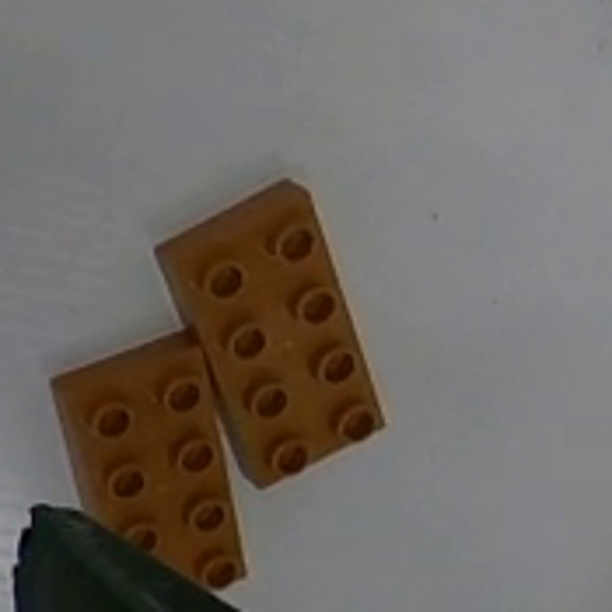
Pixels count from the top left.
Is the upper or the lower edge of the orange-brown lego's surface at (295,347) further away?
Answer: Lower.
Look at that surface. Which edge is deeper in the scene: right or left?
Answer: Right.
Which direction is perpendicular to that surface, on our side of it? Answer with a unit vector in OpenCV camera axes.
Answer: (0.47, 0.35, -0.81)
